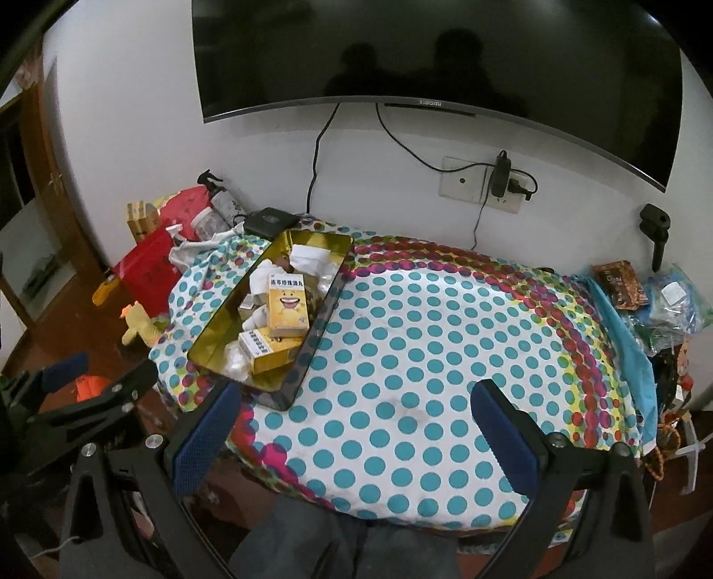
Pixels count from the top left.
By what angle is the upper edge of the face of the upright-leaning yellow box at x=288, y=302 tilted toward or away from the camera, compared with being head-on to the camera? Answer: Away from the camera by 32 degrees.
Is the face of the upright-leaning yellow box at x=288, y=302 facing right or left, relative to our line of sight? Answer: Right.
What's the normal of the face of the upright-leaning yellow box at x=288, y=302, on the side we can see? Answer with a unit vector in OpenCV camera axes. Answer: [0.38, -0.55, -0.74]
